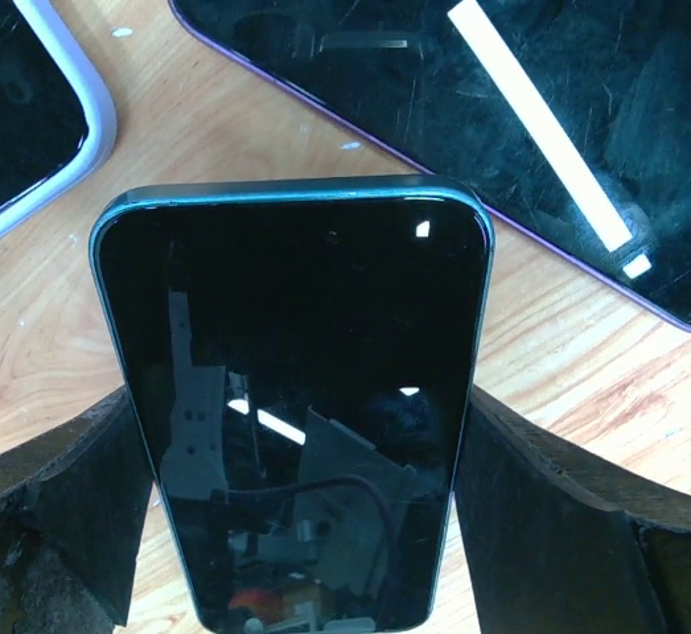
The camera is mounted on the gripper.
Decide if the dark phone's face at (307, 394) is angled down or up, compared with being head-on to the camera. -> Down.
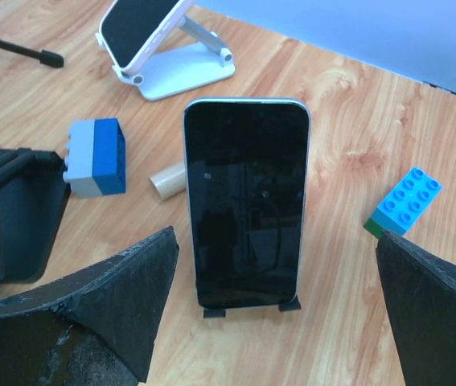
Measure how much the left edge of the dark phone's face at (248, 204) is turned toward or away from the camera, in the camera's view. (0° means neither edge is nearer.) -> 6 degrees toward the camera.
